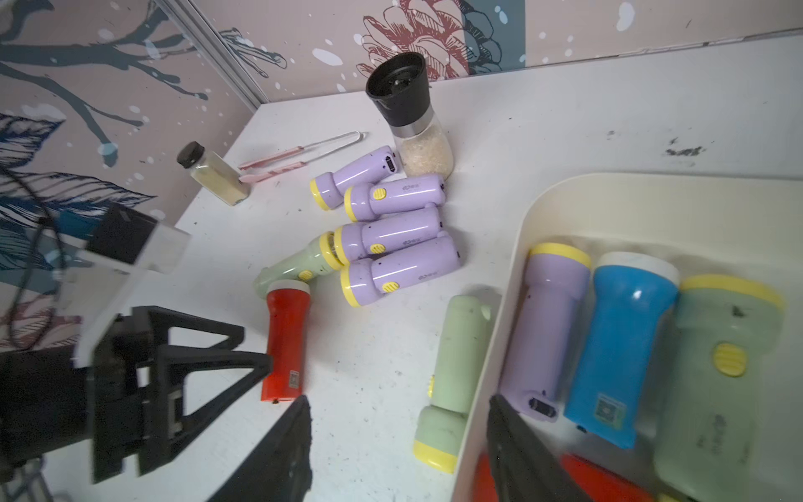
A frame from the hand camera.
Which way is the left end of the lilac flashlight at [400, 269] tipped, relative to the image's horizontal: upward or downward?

down

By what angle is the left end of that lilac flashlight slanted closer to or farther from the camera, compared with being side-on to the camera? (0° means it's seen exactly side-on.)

9° farther

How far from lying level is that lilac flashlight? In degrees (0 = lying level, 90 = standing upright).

5°

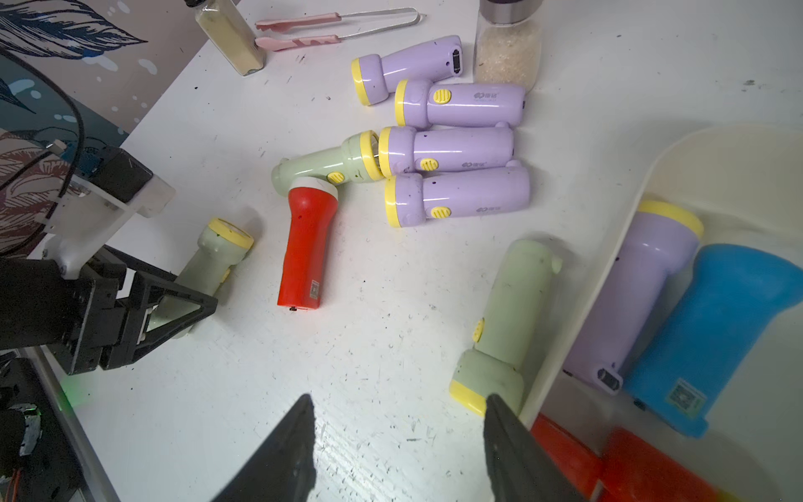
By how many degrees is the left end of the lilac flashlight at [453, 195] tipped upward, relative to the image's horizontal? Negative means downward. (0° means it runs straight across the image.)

-8

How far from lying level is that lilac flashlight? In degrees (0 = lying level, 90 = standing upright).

6°

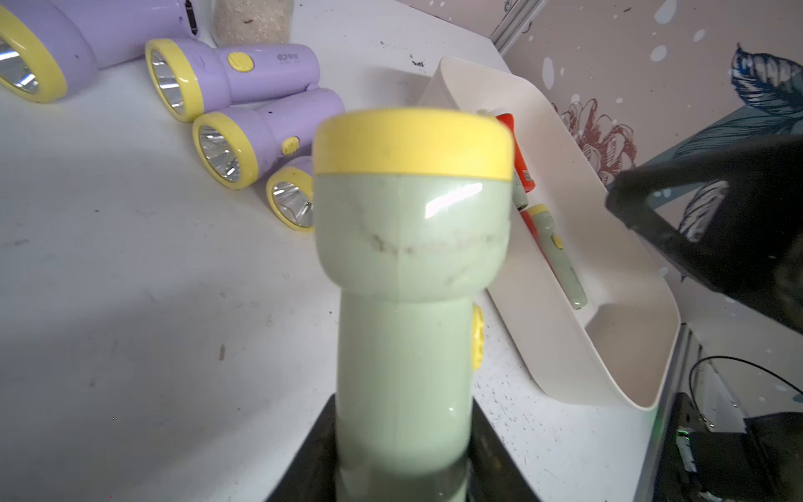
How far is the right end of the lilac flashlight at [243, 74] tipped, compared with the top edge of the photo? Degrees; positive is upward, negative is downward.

5

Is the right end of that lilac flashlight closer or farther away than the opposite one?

farther away

